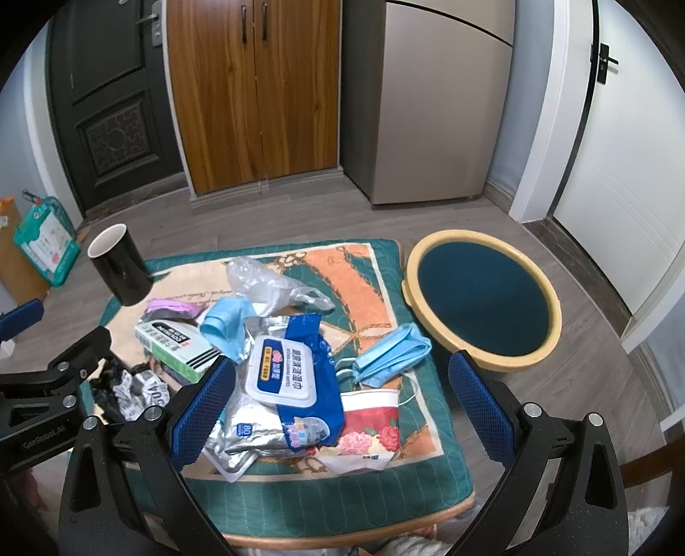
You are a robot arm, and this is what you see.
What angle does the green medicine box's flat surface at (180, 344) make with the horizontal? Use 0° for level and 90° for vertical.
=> 35 degrees
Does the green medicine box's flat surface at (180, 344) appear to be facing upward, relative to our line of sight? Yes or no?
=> yes
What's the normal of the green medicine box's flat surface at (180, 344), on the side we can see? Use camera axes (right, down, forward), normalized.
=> (0.21, -0.96, -0.21)
